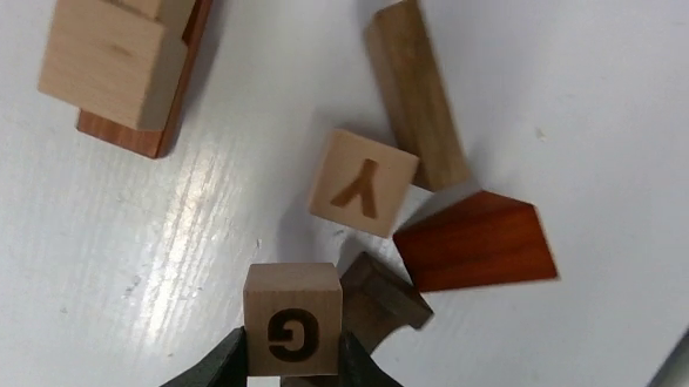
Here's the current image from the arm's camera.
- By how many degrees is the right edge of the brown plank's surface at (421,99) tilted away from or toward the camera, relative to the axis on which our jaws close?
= 0 degrees.
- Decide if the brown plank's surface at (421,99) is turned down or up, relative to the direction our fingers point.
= Up.
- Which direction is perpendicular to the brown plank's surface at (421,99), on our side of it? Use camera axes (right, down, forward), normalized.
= x=0.05, y=0.13, z=-0.99
